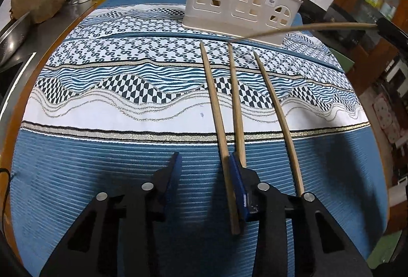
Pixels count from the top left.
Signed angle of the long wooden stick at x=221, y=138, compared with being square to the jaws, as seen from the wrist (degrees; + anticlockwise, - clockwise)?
10
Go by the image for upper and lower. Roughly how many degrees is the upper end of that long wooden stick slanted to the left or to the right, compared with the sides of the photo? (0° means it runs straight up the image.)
left by 10°
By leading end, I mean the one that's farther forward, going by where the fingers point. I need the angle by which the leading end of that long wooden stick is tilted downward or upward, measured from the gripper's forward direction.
up by 46°
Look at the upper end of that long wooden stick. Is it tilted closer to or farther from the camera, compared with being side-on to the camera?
farther
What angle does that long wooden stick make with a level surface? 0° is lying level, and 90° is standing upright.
0°
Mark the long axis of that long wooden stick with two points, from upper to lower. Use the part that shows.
x=202, y=42 and x=236, y=234
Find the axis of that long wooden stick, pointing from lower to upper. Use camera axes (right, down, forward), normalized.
(-0.12, -0.93, 0.36)
